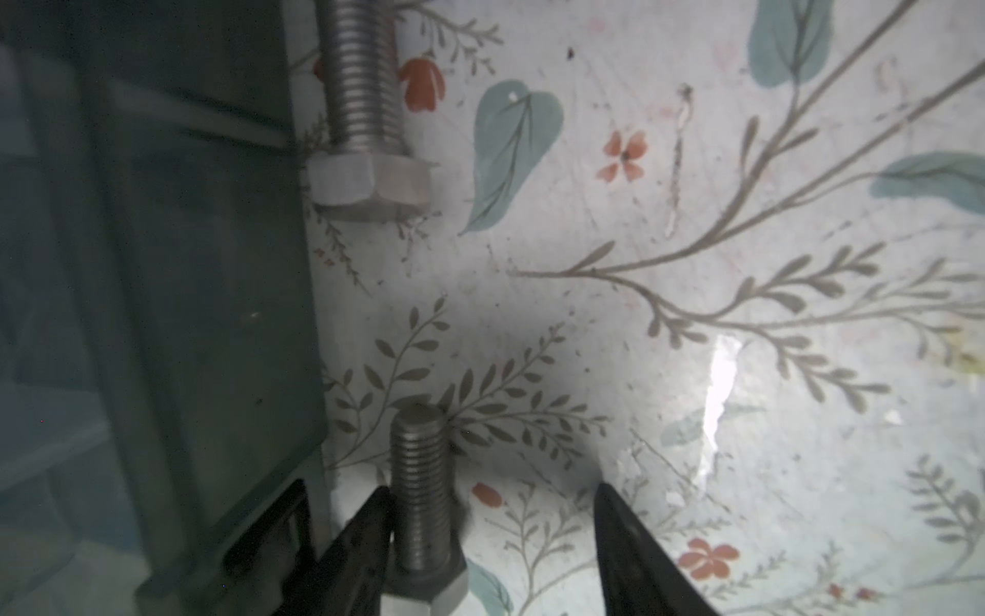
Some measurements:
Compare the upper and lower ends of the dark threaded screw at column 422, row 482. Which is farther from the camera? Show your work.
Ends: upper column 422, row 406; lower column 423, row 573
Axis, lower to upper (right, down, forward): (0.01, -1.00, -0.08)
Result: The lower end.
